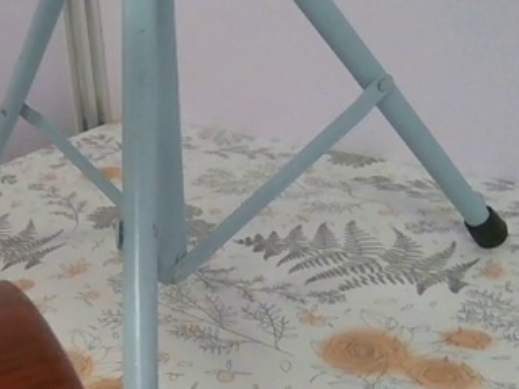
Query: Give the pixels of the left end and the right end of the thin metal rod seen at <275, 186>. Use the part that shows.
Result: <174, 276> and <391, 81>
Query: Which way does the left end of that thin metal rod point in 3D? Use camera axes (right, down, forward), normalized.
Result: (-0.73, 0.66, -0.14)
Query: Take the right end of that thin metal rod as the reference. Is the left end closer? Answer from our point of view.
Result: yes
